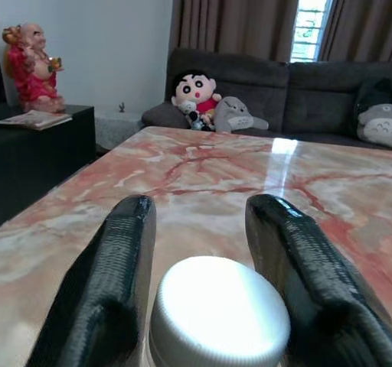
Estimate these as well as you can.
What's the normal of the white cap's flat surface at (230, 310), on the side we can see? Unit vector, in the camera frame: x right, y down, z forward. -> [0.09, -0.86, -0.51]
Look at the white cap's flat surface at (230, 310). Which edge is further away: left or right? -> Right
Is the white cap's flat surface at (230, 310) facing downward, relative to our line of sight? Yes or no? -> No
